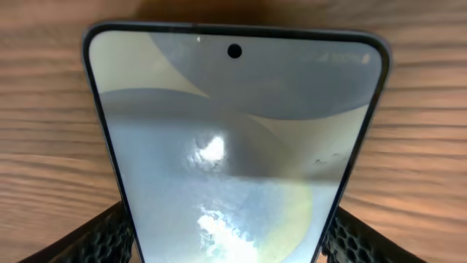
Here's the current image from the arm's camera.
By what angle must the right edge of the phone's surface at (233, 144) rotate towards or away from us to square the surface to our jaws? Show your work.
Normal (right, down, forward): [-0.05, 0.50, -0.87]
Line between the fingertips: [1.00, 0.01, 0.00]
Result: Turn it away from us by 2°.
